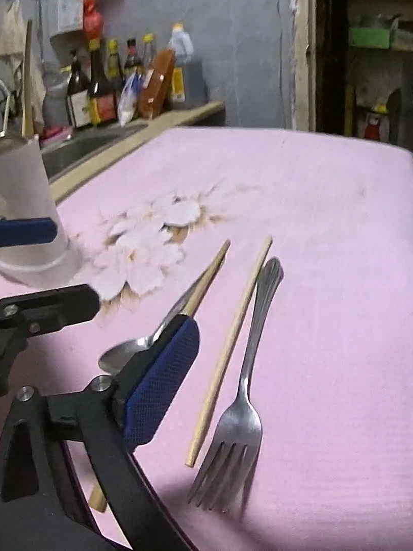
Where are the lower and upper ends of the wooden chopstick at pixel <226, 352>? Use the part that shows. <190, 467> and <269, 236>
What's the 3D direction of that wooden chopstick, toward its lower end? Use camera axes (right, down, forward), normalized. [-0.37, 0.67, -0.65]
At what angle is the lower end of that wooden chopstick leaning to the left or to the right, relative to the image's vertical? 19° to the left
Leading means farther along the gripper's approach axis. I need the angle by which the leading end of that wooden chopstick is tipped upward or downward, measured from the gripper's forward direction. 19° upward
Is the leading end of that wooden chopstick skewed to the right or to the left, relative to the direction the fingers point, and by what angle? 6° to the right
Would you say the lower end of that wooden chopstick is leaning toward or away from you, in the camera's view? Toward me
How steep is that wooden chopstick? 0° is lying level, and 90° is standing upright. 0°
